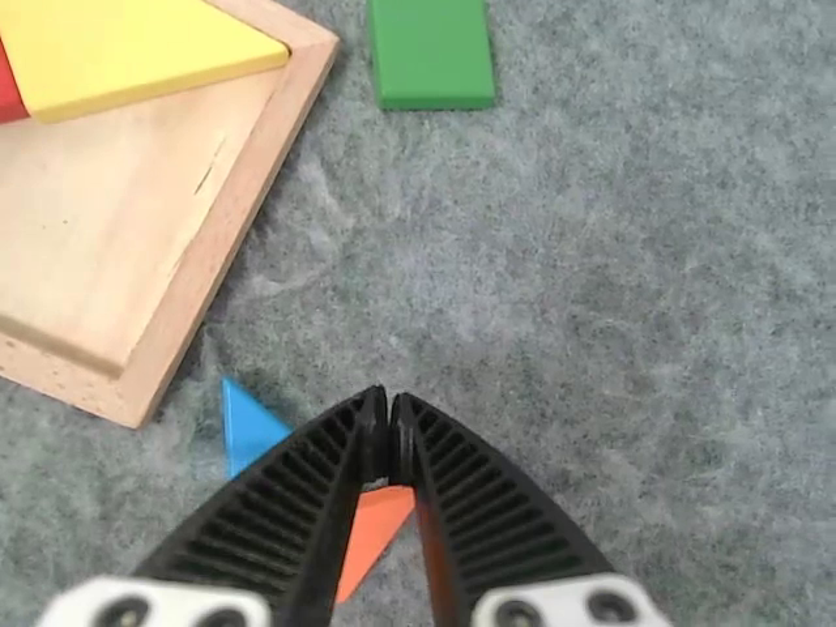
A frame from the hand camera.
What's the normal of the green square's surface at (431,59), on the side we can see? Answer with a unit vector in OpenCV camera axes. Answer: x=0.20, y=-0.10, z=-0.97
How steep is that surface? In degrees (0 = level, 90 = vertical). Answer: 1°
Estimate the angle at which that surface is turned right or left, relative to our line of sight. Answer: 15° right
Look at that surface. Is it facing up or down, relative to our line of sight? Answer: Up
